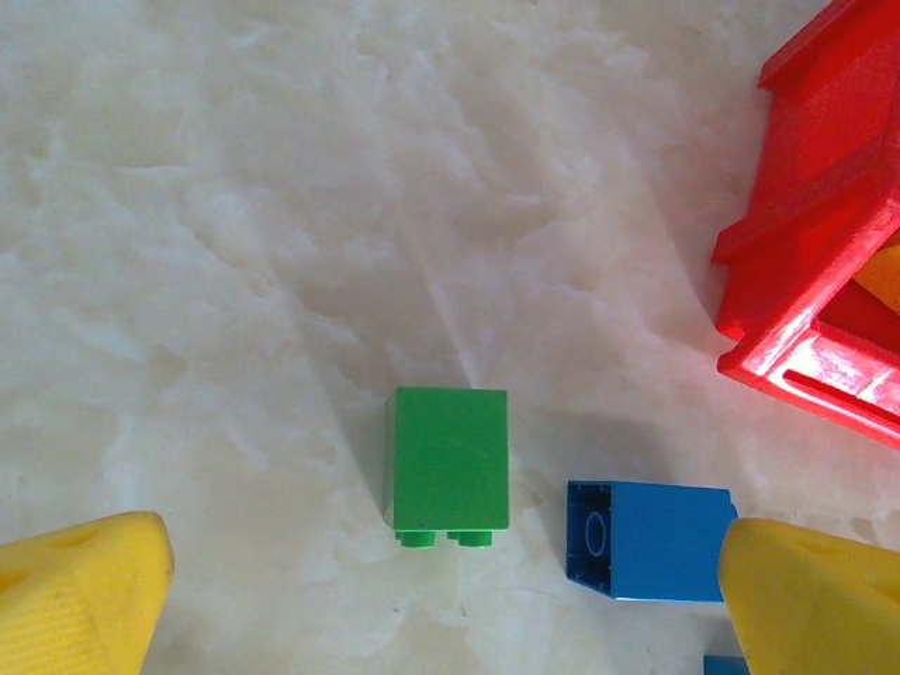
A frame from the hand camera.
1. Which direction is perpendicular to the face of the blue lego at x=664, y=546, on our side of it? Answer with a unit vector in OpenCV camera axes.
[0.20, -0.25, -0.95]
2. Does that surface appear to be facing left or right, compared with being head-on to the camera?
right
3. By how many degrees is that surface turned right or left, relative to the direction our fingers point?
14 deg right
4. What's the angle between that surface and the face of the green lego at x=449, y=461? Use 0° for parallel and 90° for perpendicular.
1 deg
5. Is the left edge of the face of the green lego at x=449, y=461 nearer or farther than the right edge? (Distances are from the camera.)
nearer
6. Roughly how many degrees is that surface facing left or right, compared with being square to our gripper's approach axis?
12 deg right
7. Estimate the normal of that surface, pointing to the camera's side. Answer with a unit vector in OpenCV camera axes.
[0.18, -0.23, -0.96]
